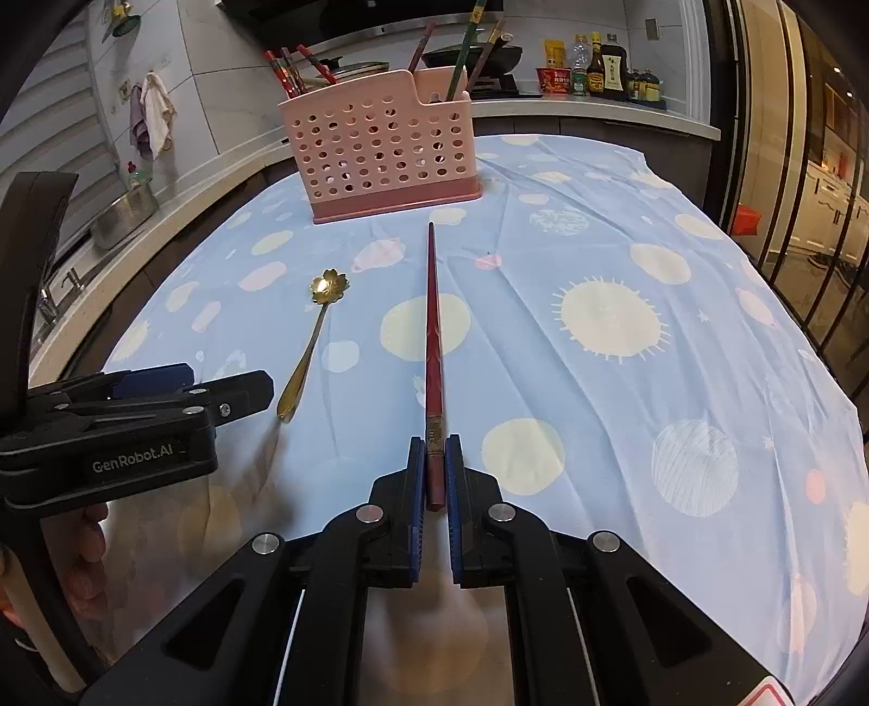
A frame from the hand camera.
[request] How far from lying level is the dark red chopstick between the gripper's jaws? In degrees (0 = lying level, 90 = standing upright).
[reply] 2°
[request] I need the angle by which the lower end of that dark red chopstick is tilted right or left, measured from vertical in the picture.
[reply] 1° right
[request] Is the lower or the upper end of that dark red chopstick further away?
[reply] upper
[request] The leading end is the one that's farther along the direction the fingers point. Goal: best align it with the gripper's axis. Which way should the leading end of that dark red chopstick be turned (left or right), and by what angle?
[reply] turn it 2° right
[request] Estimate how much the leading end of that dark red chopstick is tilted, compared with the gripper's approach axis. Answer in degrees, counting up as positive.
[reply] 31
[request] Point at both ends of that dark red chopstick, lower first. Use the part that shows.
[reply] (437,511) and (430,222)
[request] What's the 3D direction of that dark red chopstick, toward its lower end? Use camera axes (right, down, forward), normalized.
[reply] x=0.02, y=0.70, z=-0.72
